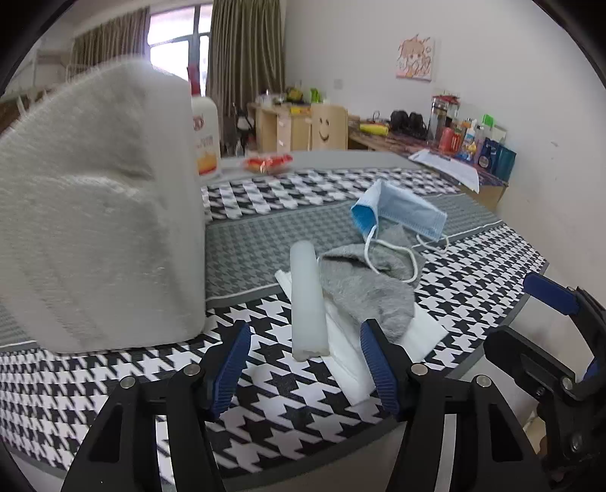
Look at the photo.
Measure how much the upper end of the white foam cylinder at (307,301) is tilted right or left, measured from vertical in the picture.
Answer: Left by 5°
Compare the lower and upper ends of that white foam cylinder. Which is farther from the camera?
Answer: The upper end
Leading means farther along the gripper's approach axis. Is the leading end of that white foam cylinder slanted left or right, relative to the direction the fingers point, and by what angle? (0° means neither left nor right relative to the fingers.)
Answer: Left by 4°
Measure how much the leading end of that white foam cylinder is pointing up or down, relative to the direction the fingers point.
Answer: Up by 28°
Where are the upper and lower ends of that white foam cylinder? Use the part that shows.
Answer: (302,241) and (313,360)
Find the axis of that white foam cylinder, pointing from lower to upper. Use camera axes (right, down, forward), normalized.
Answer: [-0.06, -0.63, 0.77]
